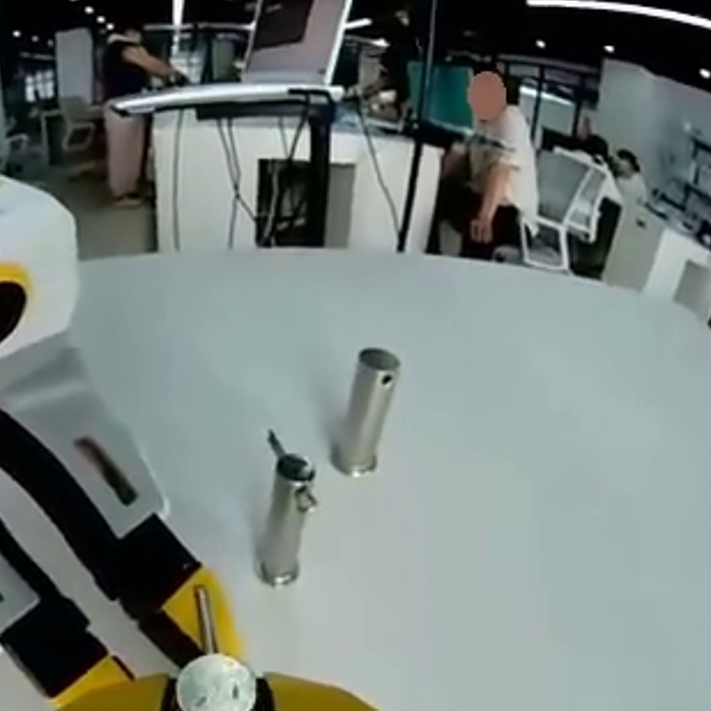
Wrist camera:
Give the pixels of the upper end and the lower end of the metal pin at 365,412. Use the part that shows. 382,349 and 347,474
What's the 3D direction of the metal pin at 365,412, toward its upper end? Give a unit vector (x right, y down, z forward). [0.20, -0.85, -0.49]
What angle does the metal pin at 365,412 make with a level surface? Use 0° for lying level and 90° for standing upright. 89 deg
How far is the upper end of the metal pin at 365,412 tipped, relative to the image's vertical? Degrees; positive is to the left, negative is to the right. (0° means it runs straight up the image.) -15
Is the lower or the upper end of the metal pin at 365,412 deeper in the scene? Lower
